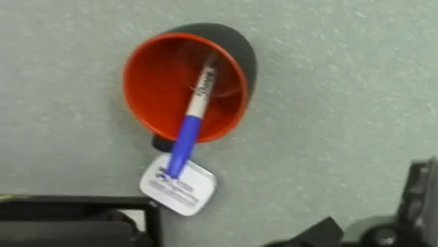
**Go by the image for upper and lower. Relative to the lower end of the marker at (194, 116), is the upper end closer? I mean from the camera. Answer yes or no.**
no

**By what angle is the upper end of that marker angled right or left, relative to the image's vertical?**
19 degrees right

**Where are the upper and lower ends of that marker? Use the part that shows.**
(214, 55) and (172, 178)

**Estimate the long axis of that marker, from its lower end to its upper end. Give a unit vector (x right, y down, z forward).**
(0.25, -0.89, 0.39)

